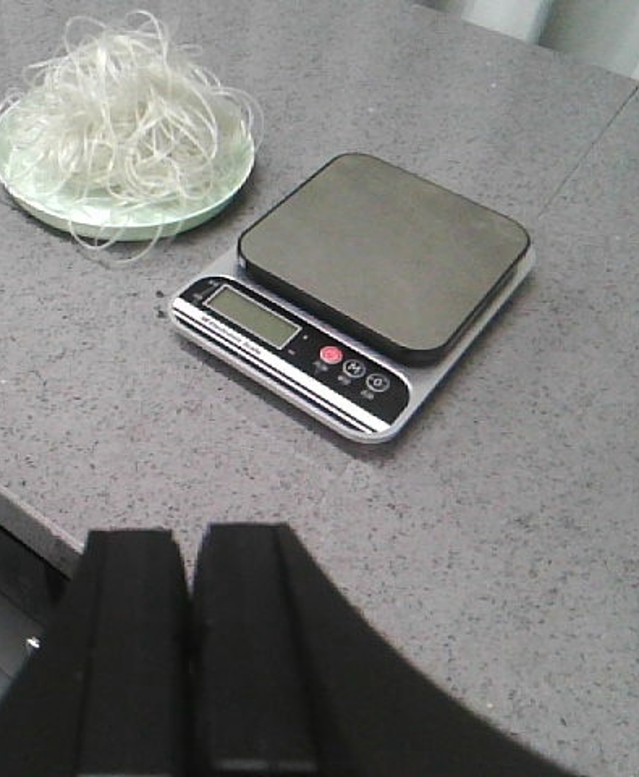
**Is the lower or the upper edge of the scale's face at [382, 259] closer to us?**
lower

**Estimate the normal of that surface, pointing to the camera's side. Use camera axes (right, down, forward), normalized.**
x=0.18, y=-0.63, z=-0.76

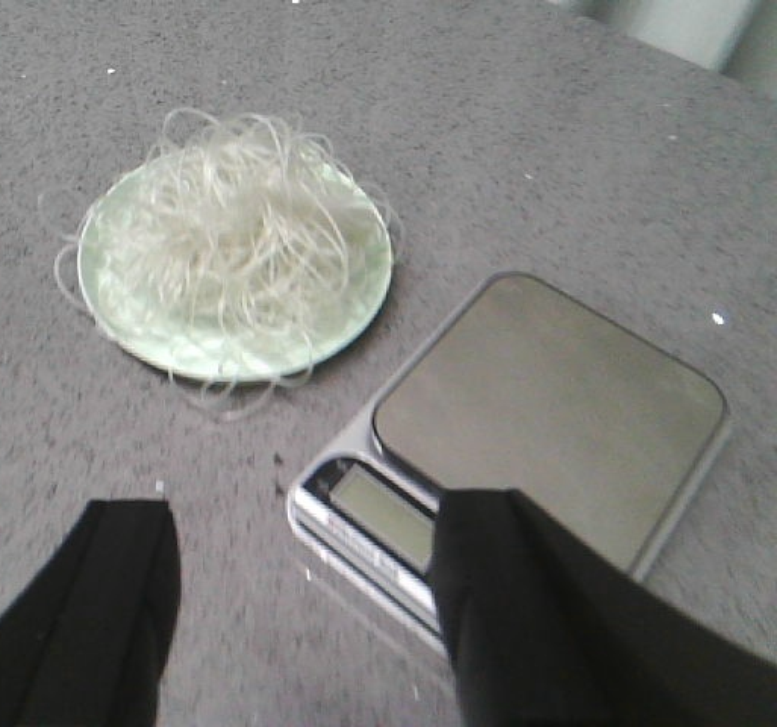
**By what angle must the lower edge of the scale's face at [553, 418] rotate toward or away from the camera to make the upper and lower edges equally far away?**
turn it away from the camera by 30 degrees

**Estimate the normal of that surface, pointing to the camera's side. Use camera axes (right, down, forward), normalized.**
x=0.15, y=-0.53, z=-0.84

